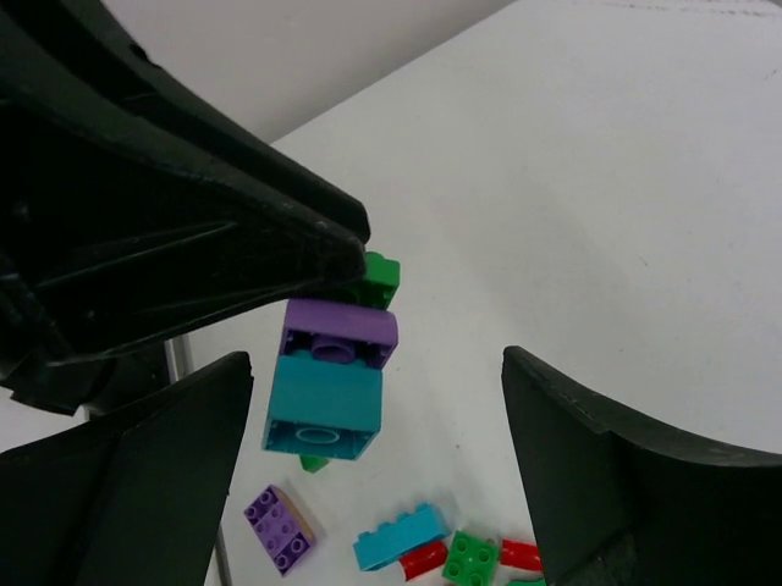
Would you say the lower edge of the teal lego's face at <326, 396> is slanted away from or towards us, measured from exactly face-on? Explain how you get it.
Normal (right, down, forward): (0.23, -0.47, -0.85)
Result: Towards.
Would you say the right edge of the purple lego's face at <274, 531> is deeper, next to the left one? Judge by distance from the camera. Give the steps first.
Normal (right, down, forward): (-0.27, -0.50, -0.82)
Result: Nope.
